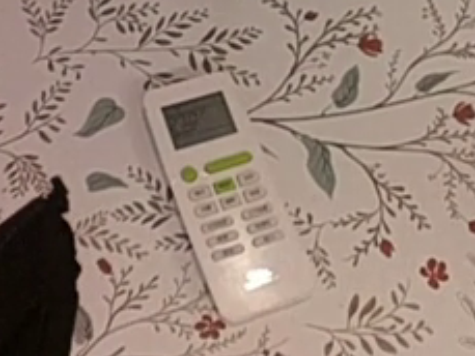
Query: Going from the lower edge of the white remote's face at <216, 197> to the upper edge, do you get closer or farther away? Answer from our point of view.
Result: farther away
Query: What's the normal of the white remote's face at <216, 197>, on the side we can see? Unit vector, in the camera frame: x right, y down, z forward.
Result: (0.06, -0.28, -0.96)
